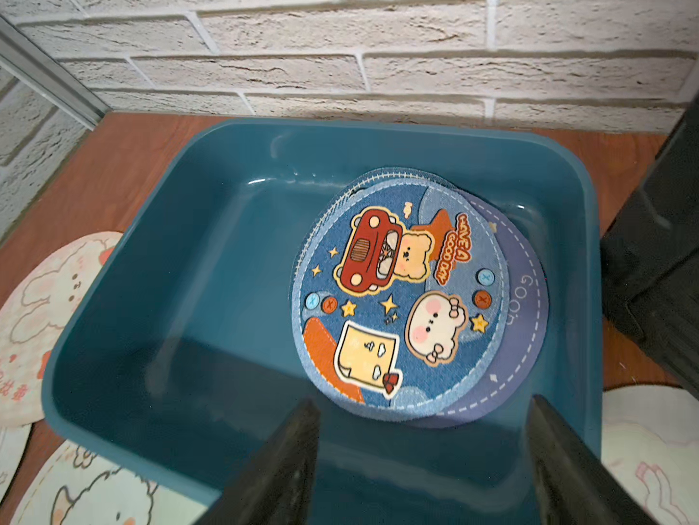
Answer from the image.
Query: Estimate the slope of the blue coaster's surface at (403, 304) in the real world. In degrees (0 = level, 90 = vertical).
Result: 2°
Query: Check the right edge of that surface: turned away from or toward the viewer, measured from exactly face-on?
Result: toward
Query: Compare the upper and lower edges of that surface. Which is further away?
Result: upper
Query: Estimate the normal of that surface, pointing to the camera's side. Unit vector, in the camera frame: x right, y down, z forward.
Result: (-0.34, -0.35, -0.87)
